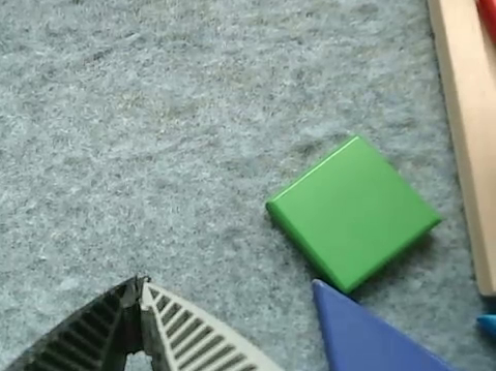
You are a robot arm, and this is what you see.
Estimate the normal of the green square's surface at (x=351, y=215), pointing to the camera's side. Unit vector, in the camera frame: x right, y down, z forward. (0.02, -0.31, -0.95)
